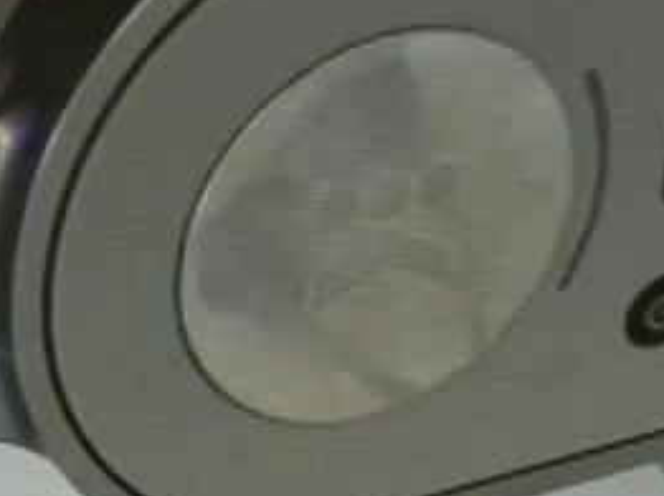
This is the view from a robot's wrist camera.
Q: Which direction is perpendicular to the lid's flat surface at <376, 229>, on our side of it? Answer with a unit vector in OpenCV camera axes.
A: (0.52, 0.40, -0.76)
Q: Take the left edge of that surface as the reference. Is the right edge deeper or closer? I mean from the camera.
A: deeper
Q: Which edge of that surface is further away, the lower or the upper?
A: the lower edge
